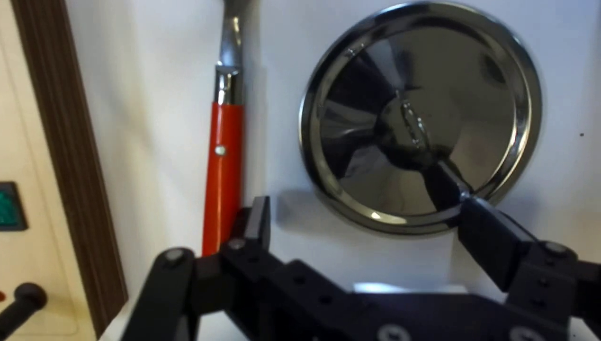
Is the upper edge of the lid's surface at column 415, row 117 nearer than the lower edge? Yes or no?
yes
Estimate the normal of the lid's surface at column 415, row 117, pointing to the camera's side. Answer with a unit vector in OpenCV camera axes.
[-0.06, 0.29, -0.95]
